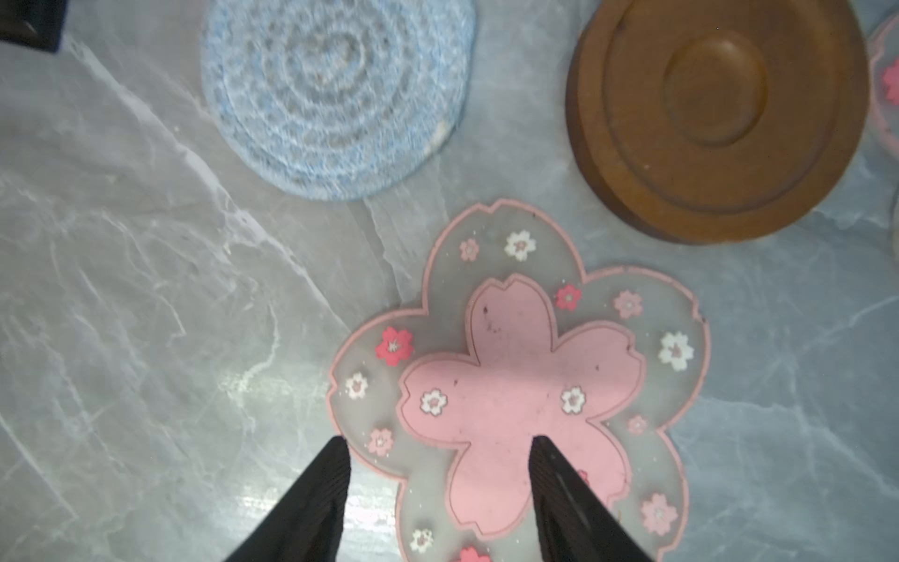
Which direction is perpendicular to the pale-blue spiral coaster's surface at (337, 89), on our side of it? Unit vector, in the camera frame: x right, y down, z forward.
[0.02, 0.04, -1.00]
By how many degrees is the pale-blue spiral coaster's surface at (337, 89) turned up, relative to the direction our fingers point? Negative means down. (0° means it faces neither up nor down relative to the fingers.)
25
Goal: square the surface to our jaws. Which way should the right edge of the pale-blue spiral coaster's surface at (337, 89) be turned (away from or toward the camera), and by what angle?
0 degrees.
